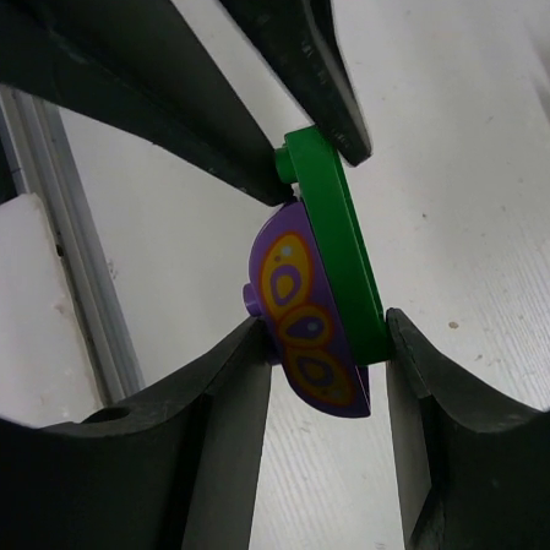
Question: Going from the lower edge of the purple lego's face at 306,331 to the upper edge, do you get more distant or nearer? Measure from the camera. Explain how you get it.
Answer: Normal (right, down, forward): (-0.16, 0.35, -0.92)
Result: Nearer

